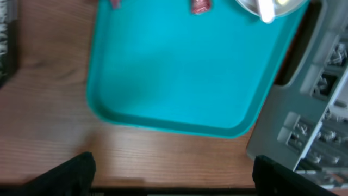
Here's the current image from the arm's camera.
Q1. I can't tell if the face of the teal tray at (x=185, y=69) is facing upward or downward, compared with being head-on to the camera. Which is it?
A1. Down

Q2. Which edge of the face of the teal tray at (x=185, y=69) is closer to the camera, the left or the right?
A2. Left

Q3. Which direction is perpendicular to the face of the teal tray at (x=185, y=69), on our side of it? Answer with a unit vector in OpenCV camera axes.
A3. (0.28, 0.34, -0.90)

